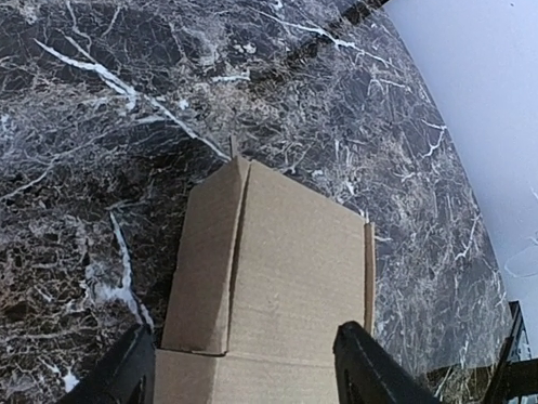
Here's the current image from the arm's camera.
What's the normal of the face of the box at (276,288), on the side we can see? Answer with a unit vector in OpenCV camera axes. x=0.64, y=-0.29, z=-0.72
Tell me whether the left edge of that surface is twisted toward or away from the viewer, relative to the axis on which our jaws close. Toward the viewer.
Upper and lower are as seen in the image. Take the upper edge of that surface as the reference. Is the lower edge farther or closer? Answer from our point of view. Closer.
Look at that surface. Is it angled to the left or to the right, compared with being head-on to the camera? To the right.
